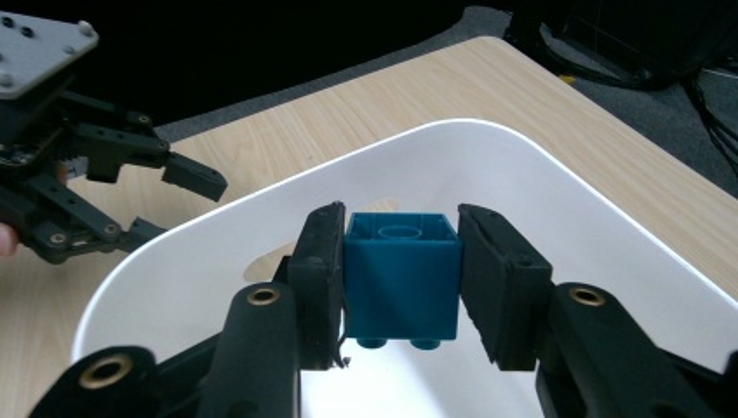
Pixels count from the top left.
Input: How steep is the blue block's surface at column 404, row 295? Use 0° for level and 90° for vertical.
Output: 47 deg.
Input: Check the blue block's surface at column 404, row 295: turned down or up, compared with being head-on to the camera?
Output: Down.
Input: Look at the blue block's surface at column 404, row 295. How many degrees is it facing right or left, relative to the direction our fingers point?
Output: 1 deg left.
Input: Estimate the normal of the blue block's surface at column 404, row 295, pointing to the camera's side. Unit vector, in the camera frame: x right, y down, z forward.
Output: x=-0.01, y=0.18, z=-0.98
